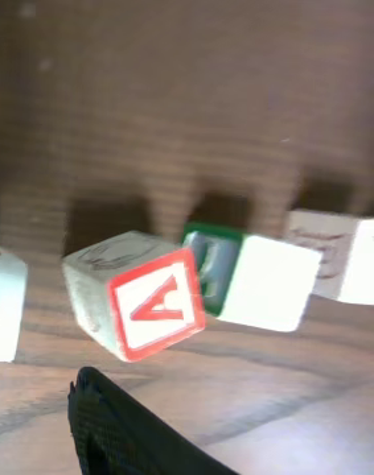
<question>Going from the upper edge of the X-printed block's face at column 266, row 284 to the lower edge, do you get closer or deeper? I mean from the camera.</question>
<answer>Deeper.</answer>
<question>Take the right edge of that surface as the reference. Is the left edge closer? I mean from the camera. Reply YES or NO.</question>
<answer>YES</answer>
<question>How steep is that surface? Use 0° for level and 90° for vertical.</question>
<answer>1°.</answer>
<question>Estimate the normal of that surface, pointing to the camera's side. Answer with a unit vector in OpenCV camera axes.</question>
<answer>(0.64, 0.17, -0.75)</answer>
